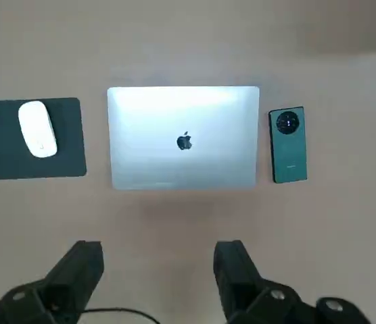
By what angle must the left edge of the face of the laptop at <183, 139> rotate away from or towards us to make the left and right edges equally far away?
turn it 2° away from us

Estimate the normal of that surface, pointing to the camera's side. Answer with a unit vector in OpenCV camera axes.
(0.05, 0.18, -0.98)

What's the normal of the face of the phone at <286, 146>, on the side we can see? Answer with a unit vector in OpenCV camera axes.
(0.05, 0.19, -0.98)

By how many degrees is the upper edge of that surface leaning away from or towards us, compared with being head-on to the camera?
8° towards

